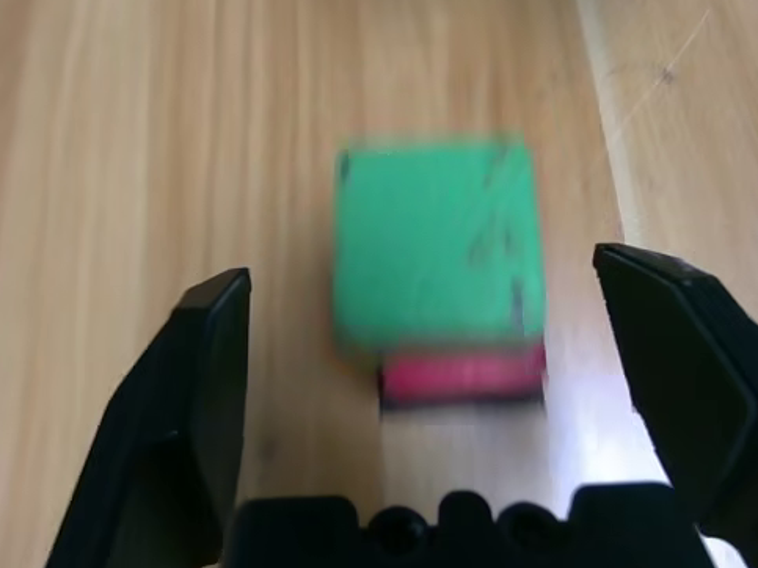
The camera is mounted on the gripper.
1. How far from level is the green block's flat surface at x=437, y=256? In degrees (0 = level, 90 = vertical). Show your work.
Normal (right, down, forward): x=-0.08, y=-0.26, z=-0.96
Up: x=-0.06, y=-0.30, z=-0.95
Result: 3 degrees
